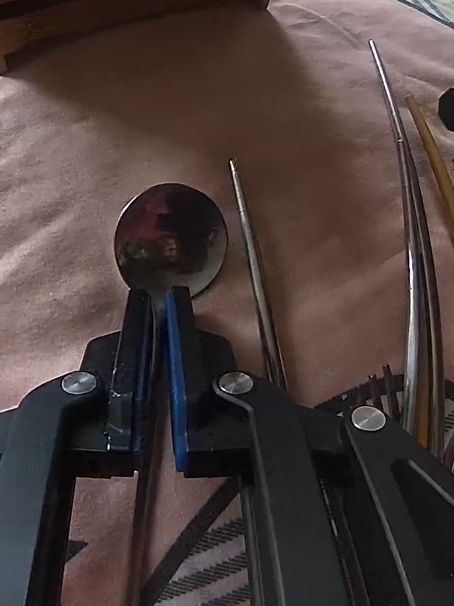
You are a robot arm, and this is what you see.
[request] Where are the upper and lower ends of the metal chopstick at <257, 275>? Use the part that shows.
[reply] <232, 158> and <277, 391>
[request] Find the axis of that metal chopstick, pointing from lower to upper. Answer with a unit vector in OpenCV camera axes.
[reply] x=-0.16, y=-0.96, z=0.22
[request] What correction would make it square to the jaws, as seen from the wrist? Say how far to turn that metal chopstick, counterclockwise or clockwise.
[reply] turn it 8° clockwise
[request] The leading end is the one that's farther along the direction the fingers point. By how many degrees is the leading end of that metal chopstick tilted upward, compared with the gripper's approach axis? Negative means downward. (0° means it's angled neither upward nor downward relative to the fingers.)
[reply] 46
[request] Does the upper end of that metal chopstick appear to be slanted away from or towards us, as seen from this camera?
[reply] away from us
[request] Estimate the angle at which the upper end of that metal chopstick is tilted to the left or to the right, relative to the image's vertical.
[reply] 11° to the left
